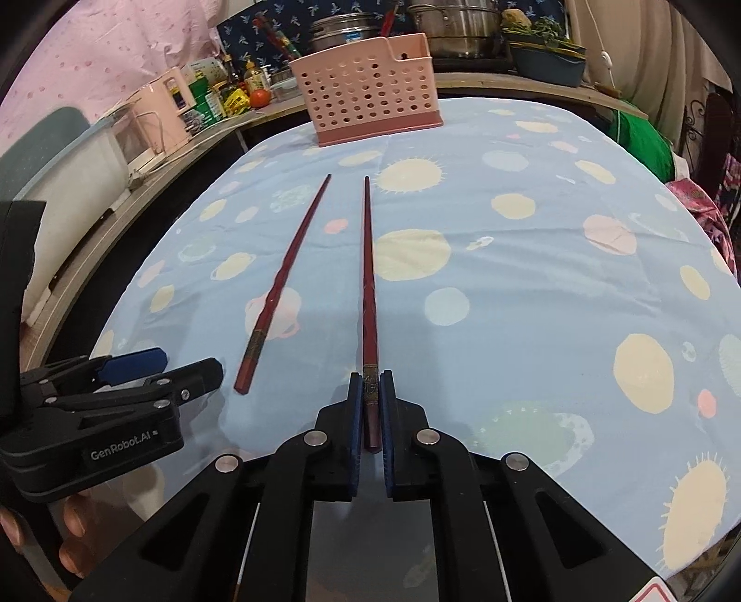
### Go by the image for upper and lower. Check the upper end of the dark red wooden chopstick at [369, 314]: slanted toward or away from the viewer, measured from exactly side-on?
away

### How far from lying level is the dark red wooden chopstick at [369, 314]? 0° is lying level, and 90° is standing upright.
1°

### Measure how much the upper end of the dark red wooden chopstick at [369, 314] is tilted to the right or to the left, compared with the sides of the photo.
2° left

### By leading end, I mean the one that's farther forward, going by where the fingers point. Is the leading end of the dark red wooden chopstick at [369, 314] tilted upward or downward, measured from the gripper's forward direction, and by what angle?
36° up

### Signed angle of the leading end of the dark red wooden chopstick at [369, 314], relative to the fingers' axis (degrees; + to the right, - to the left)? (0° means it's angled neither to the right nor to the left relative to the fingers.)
-2

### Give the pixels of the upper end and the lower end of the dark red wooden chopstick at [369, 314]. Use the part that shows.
[366, 176] and [373, 452]

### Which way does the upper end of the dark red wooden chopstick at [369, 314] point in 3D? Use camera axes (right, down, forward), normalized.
x=-0.02, y=-0.75, z=0.66

